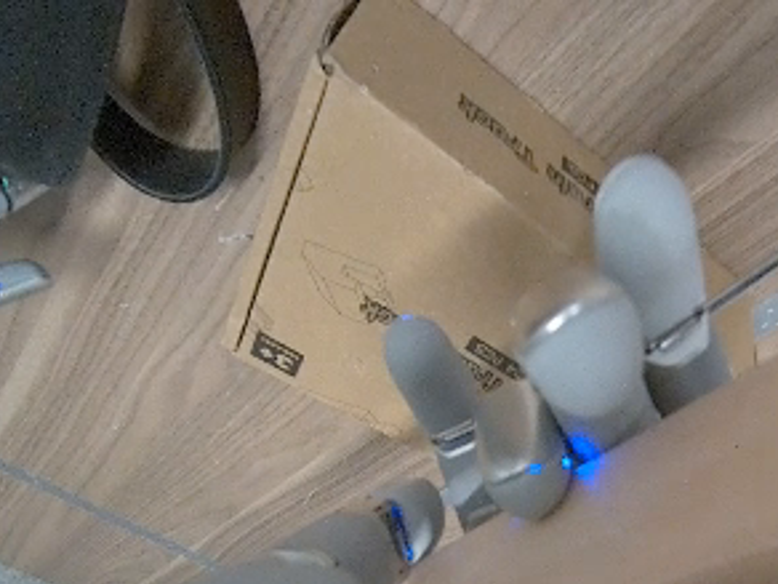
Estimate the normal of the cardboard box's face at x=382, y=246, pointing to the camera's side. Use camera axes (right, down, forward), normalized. x=-0.28, y=0.60, z=-0.75
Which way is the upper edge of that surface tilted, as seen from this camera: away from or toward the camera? Toward
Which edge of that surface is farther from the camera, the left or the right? Left
